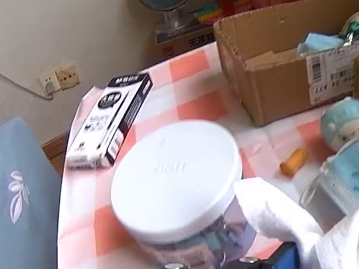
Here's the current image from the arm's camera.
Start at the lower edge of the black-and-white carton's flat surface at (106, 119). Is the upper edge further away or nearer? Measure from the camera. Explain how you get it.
Normal (right, down, forward): x=-0.30, y=-0.73, z=-0.62
Result: Further away

